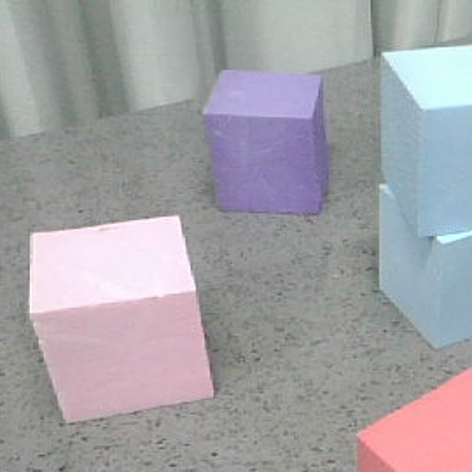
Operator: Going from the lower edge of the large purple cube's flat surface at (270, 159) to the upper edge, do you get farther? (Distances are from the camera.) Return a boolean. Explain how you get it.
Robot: Normal (right, down, forward): (-0.19, 0.53, -0.82)
Result: False
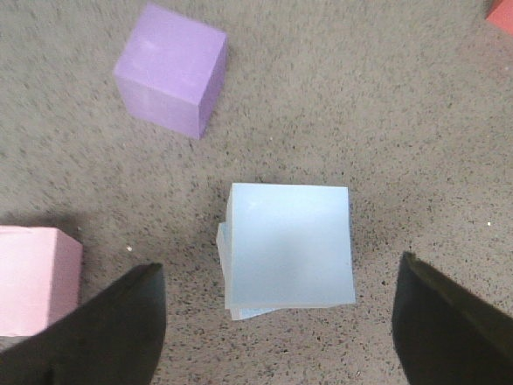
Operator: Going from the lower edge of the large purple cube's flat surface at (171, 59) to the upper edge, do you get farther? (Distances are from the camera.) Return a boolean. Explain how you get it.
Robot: Normal (right, down, forward): (0.13, -0.28, -0.95)
Result: True
